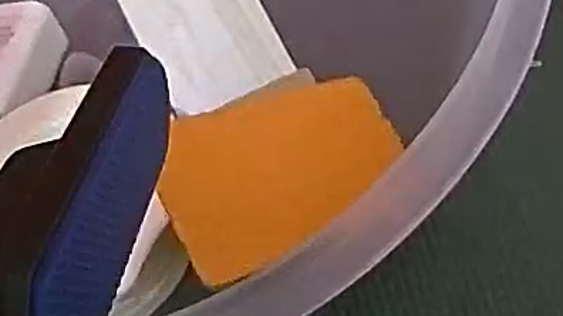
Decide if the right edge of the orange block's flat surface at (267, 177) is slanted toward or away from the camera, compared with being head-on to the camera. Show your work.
Normal (right, down, forward): [-0.13, -0.30, -0.94]
Result: Toward the camera.
